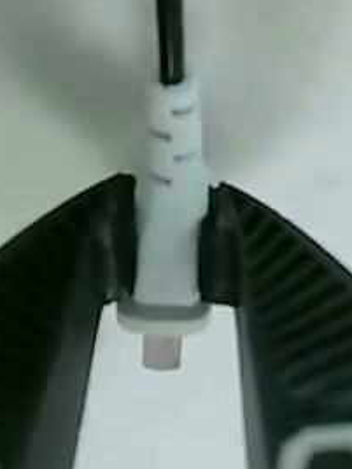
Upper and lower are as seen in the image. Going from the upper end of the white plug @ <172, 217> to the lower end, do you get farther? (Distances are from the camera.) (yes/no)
yes
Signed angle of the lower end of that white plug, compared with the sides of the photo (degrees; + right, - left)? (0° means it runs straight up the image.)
-4
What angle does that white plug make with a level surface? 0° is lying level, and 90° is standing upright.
15 deg
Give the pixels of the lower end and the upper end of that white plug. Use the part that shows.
<161, 369> and <182, 75>
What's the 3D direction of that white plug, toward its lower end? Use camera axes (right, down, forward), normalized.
x=-0.06, y=0.83, z=0.55
